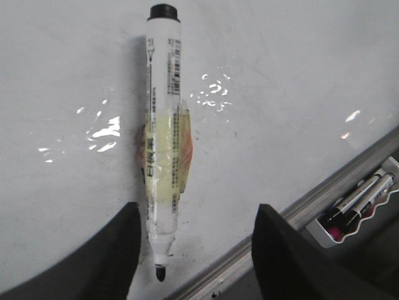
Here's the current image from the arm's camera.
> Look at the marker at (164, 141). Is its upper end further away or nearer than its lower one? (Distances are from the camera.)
Nearer.
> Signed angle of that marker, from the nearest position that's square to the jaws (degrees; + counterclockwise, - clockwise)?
-1
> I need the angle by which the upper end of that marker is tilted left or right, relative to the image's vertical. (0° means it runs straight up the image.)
2 degrees right.
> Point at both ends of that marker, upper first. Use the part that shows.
(169, 4) and (159, 281)
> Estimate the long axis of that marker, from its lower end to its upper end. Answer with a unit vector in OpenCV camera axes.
x=0.05, y=-0.98, z=-0.18
